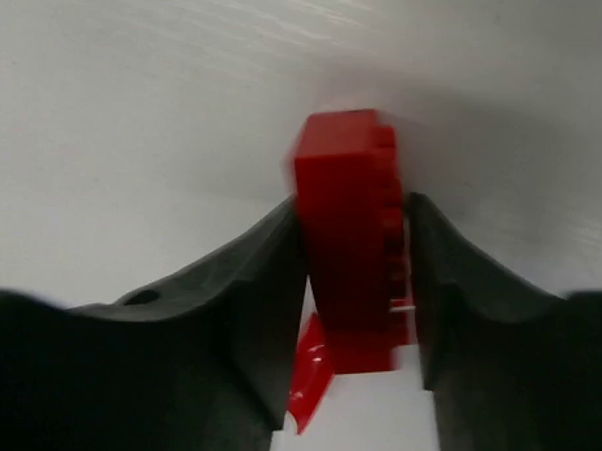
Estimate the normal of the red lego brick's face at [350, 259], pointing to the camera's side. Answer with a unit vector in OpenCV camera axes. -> [-0.17, 0.56, -0.81]
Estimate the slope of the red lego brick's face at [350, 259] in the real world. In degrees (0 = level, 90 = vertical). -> 5 degrees
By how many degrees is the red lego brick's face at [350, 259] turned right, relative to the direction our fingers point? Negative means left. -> -2
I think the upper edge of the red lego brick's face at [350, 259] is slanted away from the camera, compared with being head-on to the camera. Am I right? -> No
